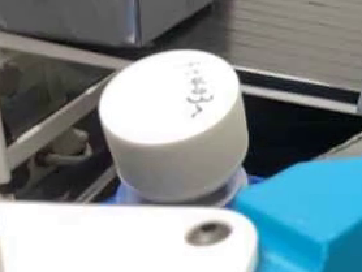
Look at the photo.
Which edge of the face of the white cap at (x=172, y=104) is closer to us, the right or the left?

Right.

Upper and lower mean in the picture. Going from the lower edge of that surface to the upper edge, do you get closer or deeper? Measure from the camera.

Deeper.

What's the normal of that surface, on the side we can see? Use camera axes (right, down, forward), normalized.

(-0.20, -0.62, -0.76)

